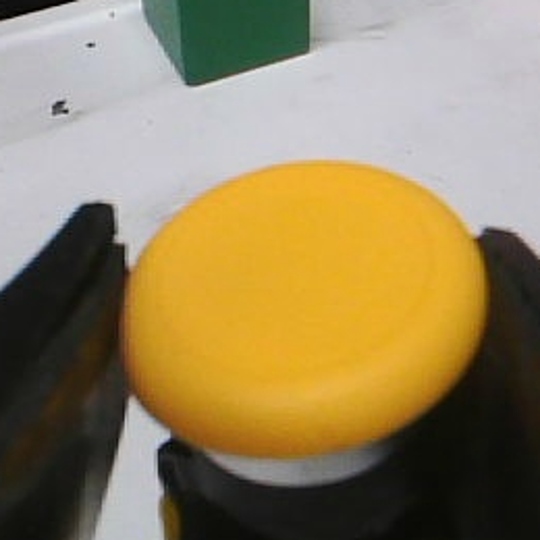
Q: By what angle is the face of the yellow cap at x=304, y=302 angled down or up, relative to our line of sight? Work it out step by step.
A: Normal (right, down, forward): [-0.07, -0.72, -0.69]
Result: 44° up
